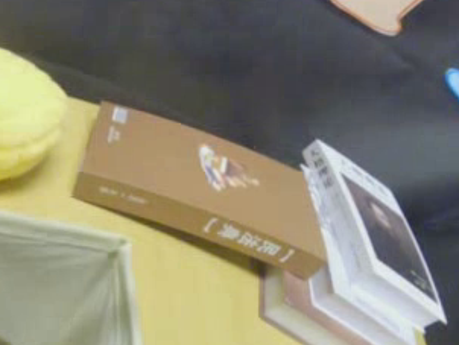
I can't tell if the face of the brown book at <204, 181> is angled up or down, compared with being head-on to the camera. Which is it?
up
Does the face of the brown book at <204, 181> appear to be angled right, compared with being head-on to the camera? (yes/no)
yes
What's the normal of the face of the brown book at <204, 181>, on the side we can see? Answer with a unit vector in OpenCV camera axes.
x=0.46, y=-0.74, z=-0.49
